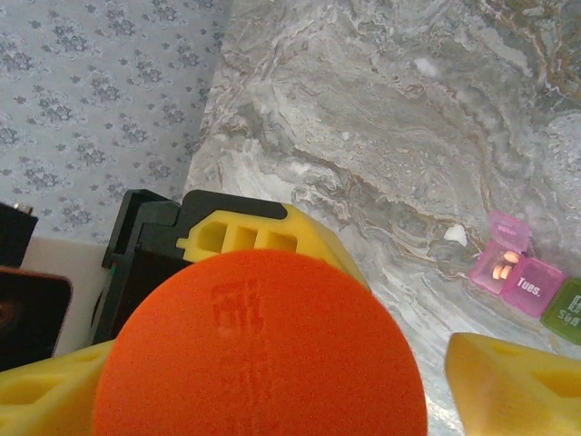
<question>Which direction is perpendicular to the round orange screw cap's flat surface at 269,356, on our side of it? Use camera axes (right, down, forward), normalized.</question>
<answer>x=0.03, y=-0.36, z=-0.93</answer>
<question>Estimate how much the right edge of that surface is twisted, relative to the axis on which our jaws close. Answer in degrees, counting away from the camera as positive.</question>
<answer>3</answer>
